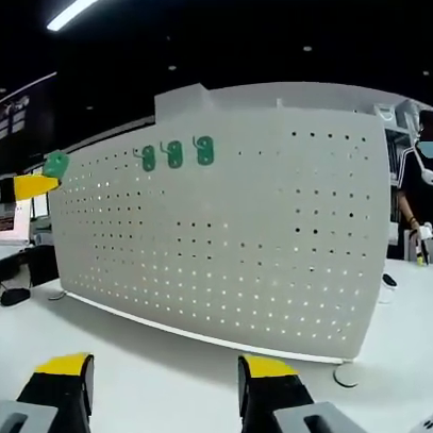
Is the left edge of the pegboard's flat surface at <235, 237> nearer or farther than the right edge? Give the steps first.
Normal (right, down, forward): (-0.33, 0.09, -0.94)
Result: farther
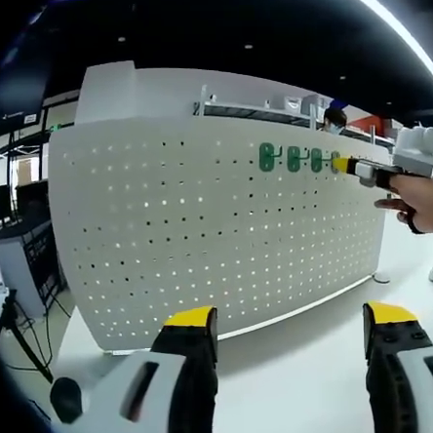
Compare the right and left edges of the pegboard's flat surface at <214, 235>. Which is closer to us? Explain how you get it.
Normal (right, down, forward): (0.24, 0.20, -0.95)
Result: the left edge
